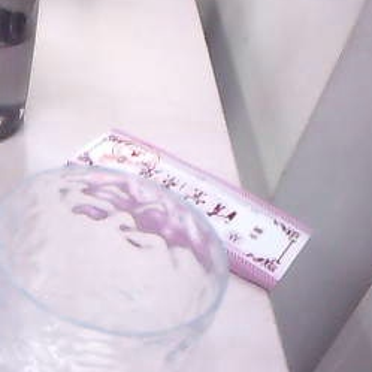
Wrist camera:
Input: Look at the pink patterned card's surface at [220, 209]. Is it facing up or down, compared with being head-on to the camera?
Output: Up
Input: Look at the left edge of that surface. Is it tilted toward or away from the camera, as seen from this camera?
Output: Toward
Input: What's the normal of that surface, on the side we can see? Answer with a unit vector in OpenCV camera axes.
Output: (0.29, -0.75, -0.59)
